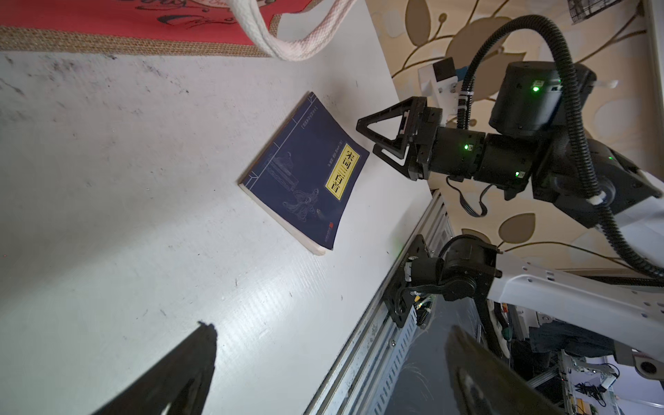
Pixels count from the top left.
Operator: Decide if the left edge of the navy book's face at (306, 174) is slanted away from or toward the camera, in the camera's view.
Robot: Toward.
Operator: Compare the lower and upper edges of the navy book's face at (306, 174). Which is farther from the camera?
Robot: Upper.
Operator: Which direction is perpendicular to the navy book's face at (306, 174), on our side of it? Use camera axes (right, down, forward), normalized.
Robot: (0.64, -0.24, -0.73)
